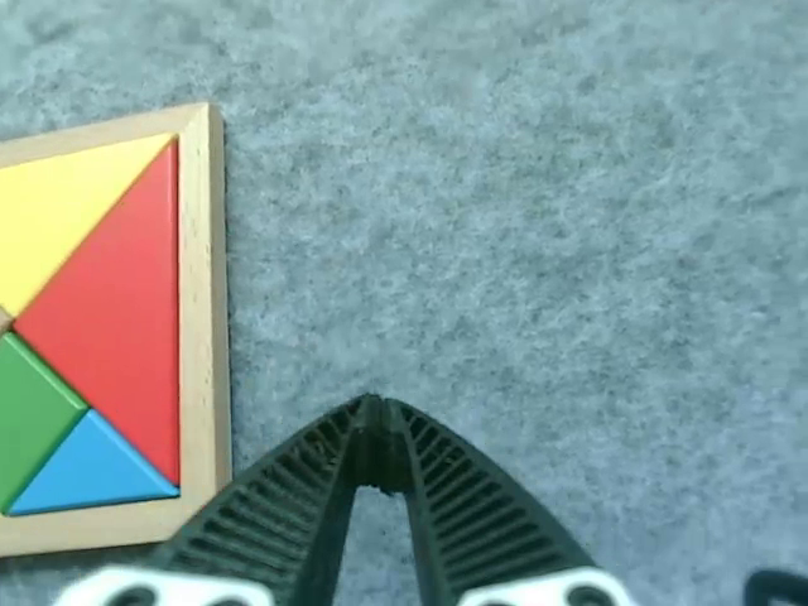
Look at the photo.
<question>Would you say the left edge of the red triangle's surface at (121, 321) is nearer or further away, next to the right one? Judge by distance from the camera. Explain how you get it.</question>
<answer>Normal (right, down, forward): x=-0.18, y=-0.22, z=-0.96
Result: further away</answer>
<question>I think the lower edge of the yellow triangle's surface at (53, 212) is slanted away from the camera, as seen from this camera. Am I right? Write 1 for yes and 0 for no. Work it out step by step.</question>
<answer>Normal (right, down, forward): x=-0.19, y=-0.23, z=-0.95
Result: 0</answer>
